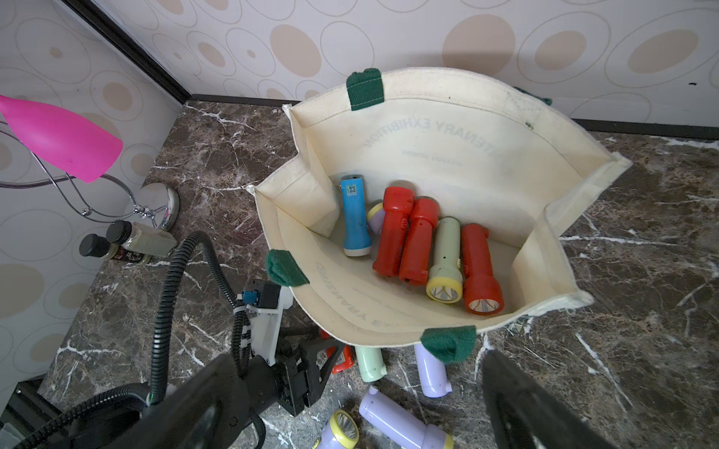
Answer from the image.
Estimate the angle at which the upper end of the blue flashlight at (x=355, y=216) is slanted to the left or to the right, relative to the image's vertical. To the left by 4°
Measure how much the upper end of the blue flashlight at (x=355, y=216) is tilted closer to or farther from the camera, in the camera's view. Closer to the camera by 6°
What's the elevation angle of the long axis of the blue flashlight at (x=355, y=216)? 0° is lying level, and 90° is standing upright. 27°
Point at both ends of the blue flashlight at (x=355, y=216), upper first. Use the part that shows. (x=352, y=175) and (x=357, y=256)
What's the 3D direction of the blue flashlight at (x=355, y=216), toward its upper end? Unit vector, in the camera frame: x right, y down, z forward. x=-0.07, y=-0.99, z=-0.14
